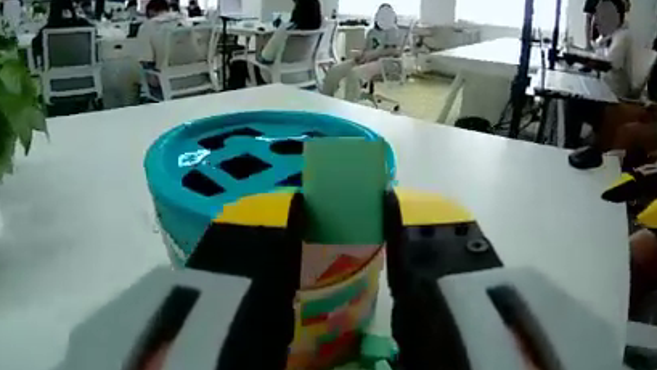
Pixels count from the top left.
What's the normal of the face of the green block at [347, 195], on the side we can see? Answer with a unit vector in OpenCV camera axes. [-0.07, 0.11, -0.99]
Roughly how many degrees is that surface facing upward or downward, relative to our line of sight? down by 8 degrees
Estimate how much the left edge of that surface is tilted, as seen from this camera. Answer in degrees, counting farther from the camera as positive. 1
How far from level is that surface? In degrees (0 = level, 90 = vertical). 66 degrees
